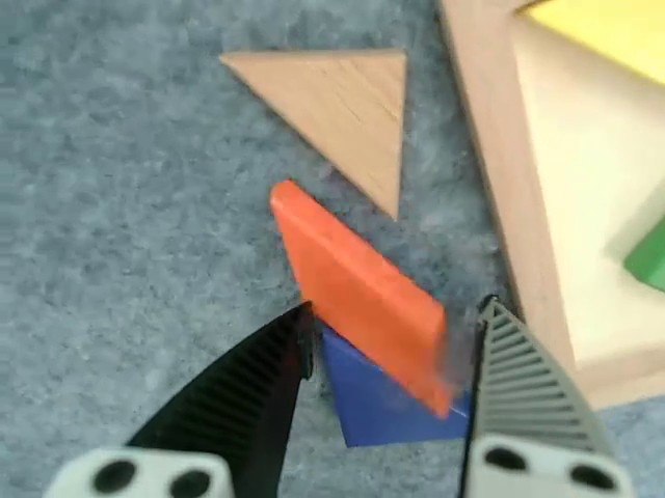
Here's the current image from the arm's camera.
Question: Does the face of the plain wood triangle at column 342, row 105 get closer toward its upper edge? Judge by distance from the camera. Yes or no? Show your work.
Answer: Normal (right, down, forward): [0.00, 0.53, -0.85]
Result: yes

